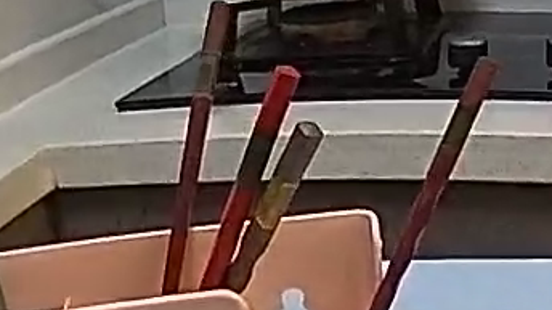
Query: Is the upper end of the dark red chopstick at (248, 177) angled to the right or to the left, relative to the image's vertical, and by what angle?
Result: to the right by 20 degrees
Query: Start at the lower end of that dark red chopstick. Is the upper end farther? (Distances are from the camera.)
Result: no
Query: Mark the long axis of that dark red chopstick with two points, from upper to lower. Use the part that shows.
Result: (290, 65) and (209, 291)
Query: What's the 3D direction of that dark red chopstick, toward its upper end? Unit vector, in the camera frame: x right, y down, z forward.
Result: [0.32, -0.89, -0.34]
